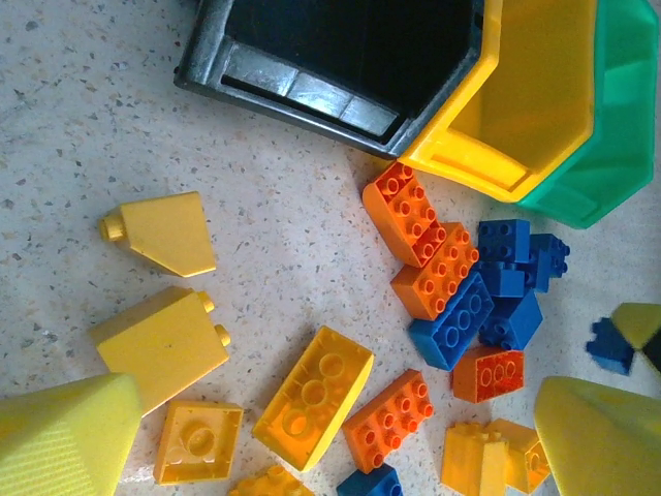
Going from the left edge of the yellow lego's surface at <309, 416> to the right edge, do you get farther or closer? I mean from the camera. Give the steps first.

Normal (right, down, forward): (-0.24, -0.58, -0.78)
Result: closer

